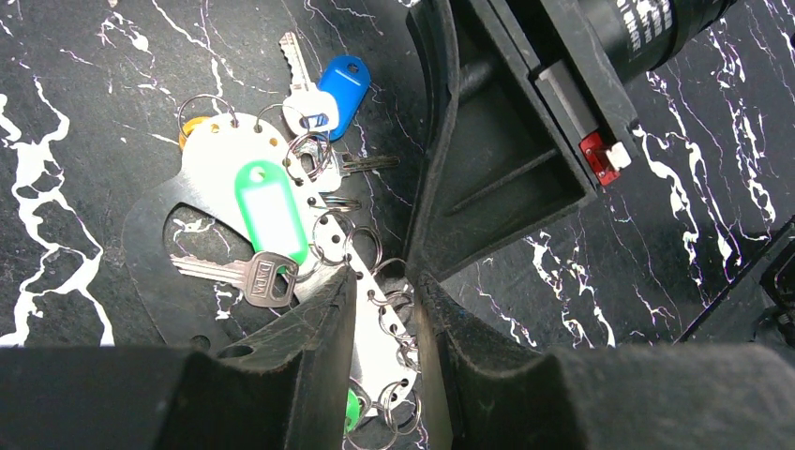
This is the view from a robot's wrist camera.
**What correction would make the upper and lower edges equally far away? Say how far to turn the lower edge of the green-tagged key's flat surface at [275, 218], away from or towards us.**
Turn it away from us by 5°

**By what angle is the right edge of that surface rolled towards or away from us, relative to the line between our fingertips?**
Away from us by 22°

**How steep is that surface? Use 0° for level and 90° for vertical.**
4°

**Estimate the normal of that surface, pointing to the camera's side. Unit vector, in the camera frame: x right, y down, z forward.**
x=0.40, y=-0.07, z=-0.91

